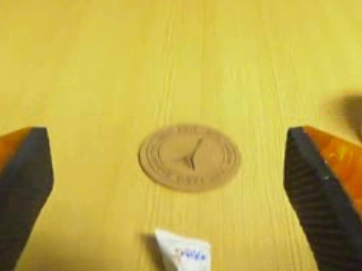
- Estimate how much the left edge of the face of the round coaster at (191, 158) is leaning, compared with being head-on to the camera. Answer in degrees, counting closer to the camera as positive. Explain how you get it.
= Normal (right, down, forward): x=0.11, y=-0.63, z=-0.77
Result: 9
